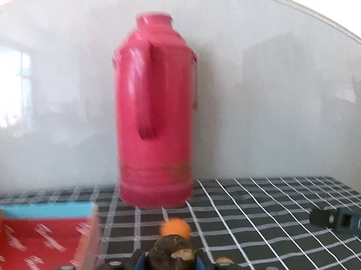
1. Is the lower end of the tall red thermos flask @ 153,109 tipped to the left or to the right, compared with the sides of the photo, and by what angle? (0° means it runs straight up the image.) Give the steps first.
Ends: lower 153,207; upper 156,13
Result: Left by 1°
